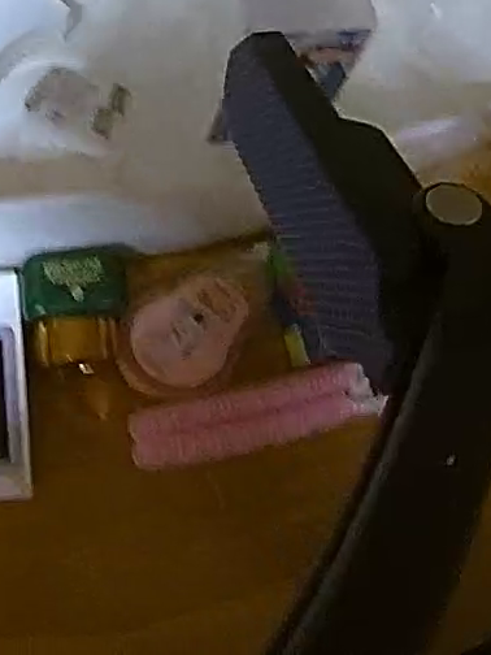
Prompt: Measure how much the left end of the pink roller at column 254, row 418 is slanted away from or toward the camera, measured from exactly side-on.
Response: 18 degrees toward the camera.

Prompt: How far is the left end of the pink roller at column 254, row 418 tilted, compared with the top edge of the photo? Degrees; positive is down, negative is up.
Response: 15

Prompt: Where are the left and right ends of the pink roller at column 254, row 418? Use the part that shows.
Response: column 129, row 446 and column 377, row 381

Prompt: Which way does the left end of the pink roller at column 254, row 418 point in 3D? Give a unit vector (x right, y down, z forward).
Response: (-0.93, 0.20, -0.31)

